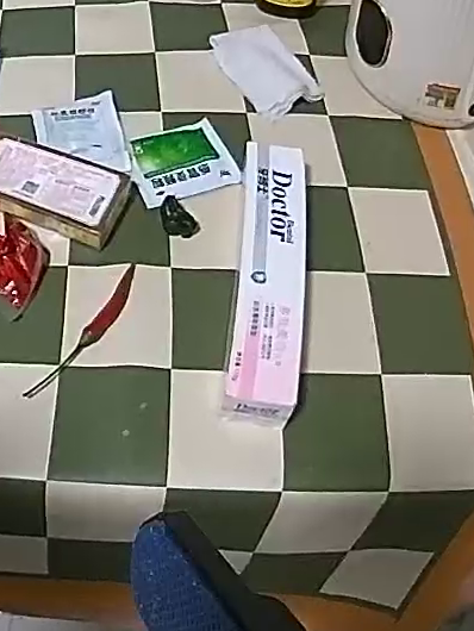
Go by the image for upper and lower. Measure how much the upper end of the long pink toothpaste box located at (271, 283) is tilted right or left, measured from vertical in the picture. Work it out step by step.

Ends: upper (274, 141); lower (258, 424)
Result: right by 3 degrees

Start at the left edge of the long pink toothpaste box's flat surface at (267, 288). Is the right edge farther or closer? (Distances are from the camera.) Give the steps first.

Normal (right, down, forward): x=0.15, y=-0.52, z=-0.84
Result: farther

